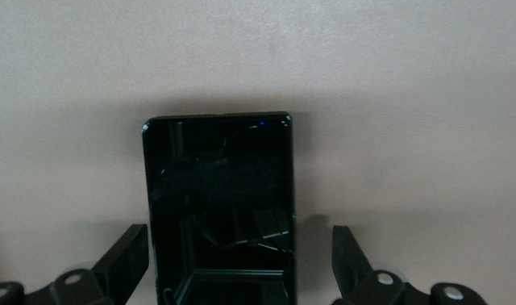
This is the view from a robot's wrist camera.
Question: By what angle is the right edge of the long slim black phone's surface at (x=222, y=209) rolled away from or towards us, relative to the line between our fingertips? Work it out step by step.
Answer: Normal (right, down, forward): x=-0.04, y=0.25, z=-0.97
Line between the fingertips: x=1.00, y=-0.02, z=-0.01
Result: towards by 2 deg

